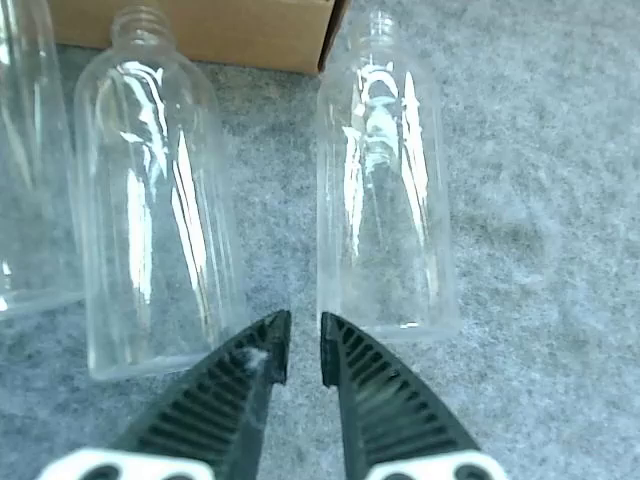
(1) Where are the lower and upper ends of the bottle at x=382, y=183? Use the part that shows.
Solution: x=395, y=339 and x=369, y=12
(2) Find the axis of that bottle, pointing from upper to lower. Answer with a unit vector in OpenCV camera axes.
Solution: x=0.04, y=0.97, z=-0.23
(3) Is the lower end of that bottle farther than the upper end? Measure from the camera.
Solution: No
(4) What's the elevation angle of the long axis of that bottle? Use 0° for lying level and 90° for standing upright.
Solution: 2°
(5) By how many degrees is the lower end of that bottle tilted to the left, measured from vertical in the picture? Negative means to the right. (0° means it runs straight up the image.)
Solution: -4
